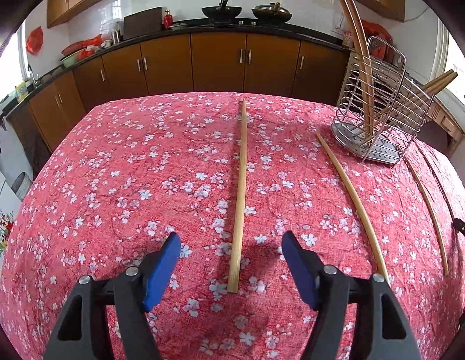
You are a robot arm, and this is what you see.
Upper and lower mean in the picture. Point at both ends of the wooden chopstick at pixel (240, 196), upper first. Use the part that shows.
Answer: (245, 99) and (233, 292)
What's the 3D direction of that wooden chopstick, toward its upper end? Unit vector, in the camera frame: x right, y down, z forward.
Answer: [0.08, -0.75, 0.65]
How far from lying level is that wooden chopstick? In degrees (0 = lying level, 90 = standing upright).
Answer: 0 degrees
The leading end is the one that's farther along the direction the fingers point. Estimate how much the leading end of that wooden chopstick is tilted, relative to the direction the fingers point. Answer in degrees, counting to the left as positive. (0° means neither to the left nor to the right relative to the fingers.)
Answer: -6
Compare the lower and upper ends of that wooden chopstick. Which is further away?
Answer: the upper end
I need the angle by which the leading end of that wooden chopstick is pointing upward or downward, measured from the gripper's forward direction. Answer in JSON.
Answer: {"direction": "up", "degrees": 37}
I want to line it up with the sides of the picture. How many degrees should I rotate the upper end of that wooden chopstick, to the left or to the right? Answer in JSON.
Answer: {"turn": "left", "degrees": 4}
